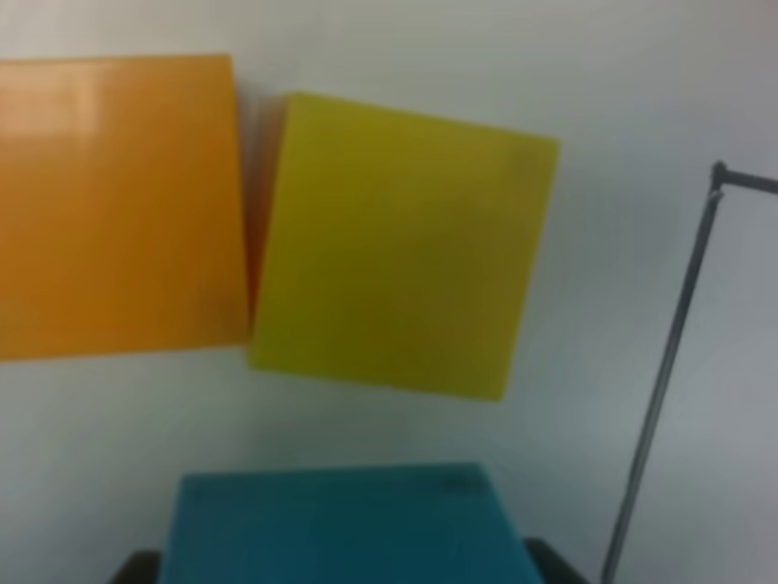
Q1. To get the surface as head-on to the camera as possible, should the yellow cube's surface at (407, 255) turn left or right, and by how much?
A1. Turn it left by 18 degrees

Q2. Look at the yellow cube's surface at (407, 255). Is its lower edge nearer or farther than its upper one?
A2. Farther

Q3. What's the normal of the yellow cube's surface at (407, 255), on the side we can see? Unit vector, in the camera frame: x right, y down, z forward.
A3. (0.28, 0.17, -0.94)

